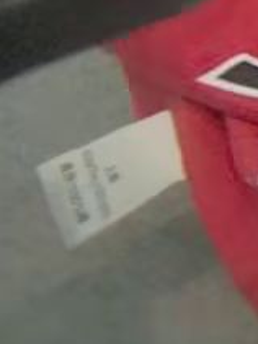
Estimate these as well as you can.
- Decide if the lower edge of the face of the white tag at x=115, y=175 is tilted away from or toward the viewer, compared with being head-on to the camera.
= Toward.
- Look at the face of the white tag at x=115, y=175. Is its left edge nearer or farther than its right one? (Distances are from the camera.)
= Farther.
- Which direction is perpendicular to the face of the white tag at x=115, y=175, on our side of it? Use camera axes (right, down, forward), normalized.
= x=-0.63, y=-0.28, z=-0.73
